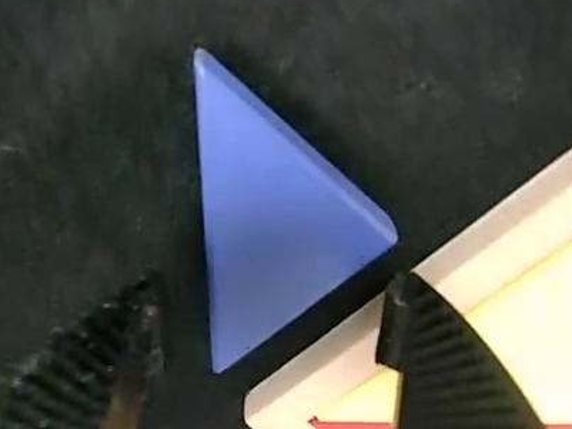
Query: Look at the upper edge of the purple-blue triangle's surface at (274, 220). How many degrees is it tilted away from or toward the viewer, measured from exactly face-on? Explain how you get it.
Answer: Normal (right, down, forward): [0.04, 0.54, -0.84]
Result: 33 degrees toward
